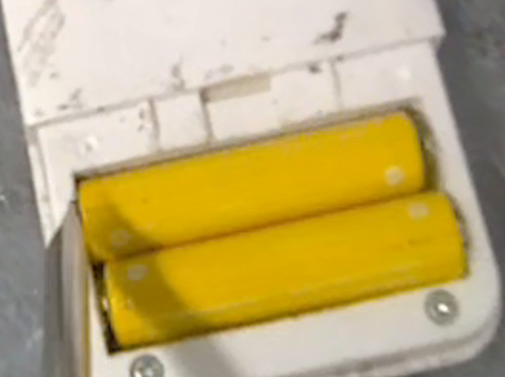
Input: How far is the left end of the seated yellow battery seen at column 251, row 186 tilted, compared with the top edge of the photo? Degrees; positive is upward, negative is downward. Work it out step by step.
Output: Ends: left column 82, row 223; right column 425, row 148
Result: -12
